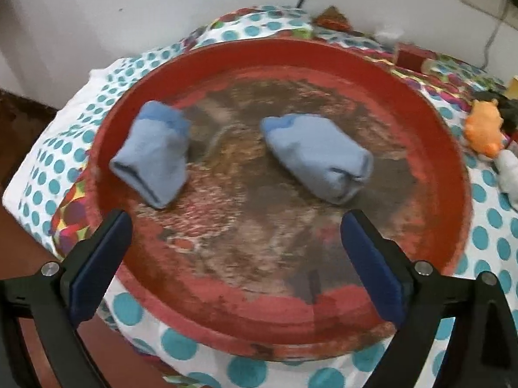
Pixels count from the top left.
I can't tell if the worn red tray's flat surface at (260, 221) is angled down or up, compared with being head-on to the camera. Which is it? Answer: Up.
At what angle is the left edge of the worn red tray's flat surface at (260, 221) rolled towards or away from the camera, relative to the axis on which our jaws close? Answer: Away by 3°.
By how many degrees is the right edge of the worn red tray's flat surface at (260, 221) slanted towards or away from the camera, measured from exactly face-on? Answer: Away by 2°.
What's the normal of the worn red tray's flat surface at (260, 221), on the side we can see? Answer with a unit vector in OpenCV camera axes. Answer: x=0.02, y=-0.53, z=-0.85
